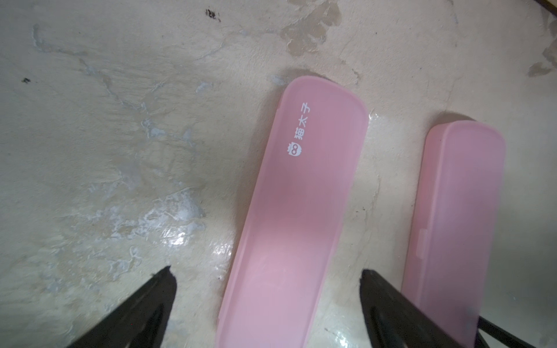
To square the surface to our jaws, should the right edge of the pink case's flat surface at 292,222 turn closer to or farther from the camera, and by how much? Turn it closer to the camera by 10 deg
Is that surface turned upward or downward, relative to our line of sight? Down
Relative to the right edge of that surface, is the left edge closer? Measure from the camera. Yep
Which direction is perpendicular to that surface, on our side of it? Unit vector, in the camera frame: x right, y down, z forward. [0.21, 0.07, -0.97]
